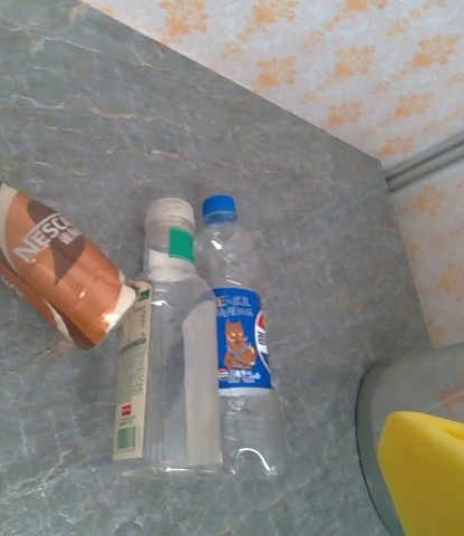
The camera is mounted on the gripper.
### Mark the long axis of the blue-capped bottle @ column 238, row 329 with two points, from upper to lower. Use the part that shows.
column 220, row 195 and column 258, row 476

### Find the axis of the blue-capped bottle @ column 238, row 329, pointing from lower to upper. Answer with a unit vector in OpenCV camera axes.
[-0.13, -0.93, 0.35]

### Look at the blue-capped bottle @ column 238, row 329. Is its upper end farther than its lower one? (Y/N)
Y

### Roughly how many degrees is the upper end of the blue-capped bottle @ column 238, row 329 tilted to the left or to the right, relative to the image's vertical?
To the left by 8 degrees.

